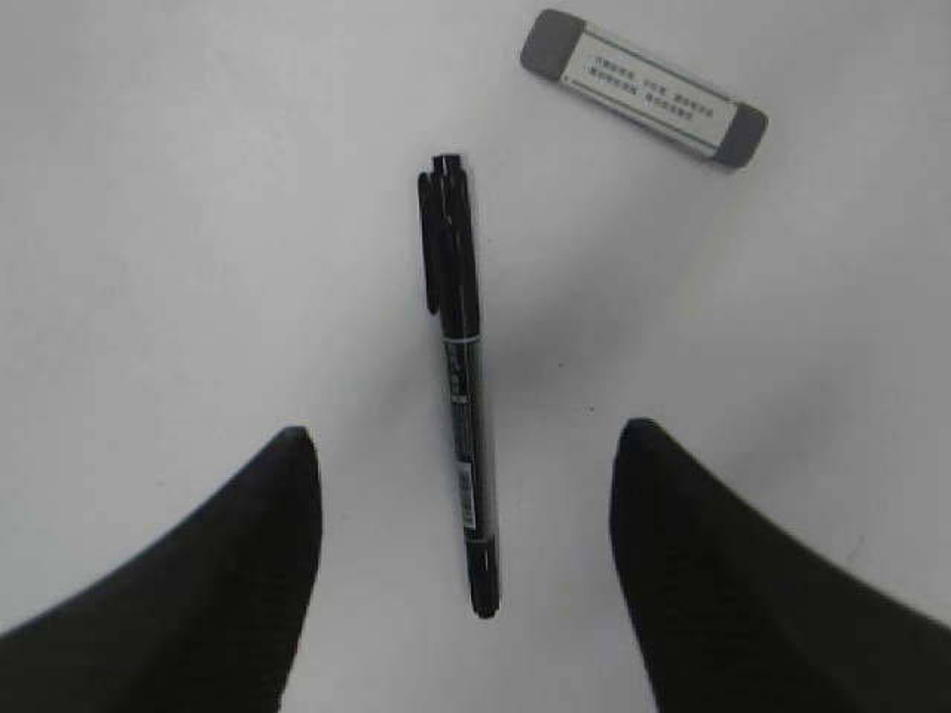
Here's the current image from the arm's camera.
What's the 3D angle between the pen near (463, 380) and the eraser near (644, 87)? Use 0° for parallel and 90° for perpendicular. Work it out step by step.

Ends: upper (437, 155); lower (491, 617)
Axis, lower to upper (right, down, forward): [-0.10, -0.94, -0.31]
Other ends: right (757, 147); left (533, 27)
Other axis, left to right: [0.90, 0.42, 0.15]
Result: 58 deg

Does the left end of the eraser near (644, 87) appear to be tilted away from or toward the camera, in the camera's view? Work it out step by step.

Ends: left (533, 27); right (757, 147)
Axis, right to left (right, down, forward): [-0.90, -0.42, -0.15]
Result: Toward the camera

